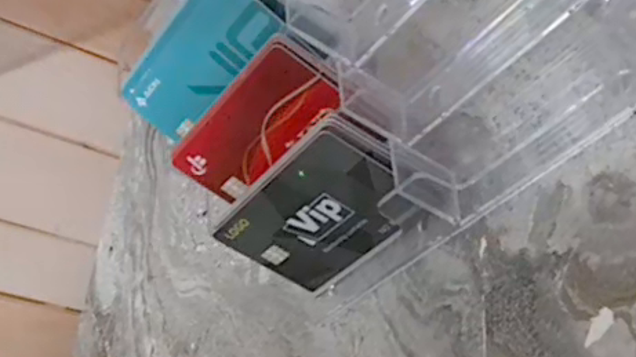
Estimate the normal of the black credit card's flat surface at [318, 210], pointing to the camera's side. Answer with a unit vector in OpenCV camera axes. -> x=-0.19, y=0.75, z=-0.64
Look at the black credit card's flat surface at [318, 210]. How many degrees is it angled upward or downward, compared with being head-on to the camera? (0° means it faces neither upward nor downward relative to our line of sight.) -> Down by 51°.
